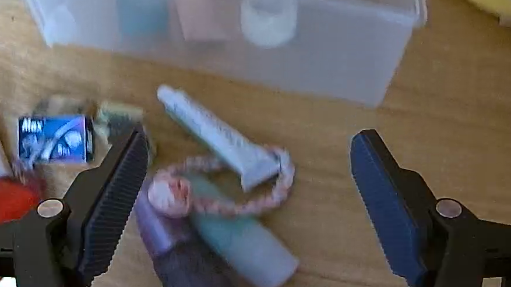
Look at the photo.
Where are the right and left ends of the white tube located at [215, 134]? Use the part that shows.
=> [272, 179] and [159, 86]
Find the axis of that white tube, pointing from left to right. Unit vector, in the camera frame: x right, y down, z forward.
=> [0.74, 0.57, -0.37]
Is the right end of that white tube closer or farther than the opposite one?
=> closer
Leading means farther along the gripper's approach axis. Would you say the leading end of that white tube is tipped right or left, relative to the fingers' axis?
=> left
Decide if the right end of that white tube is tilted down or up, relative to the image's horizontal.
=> down
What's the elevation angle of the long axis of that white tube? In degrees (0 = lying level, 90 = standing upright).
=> 1 degree
